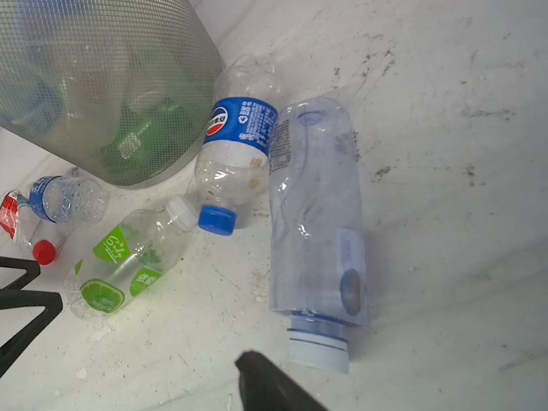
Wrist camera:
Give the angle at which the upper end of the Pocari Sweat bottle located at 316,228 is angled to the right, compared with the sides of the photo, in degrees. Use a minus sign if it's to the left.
-2
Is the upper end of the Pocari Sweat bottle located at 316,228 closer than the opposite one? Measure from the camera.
Nope.
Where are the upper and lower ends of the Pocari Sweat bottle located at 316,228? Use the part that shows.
311,98 and 322,368
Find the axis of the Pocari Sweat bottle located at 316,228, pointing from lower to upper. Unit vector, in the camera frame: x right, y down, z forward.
(0.02, -0.93, 0.36)
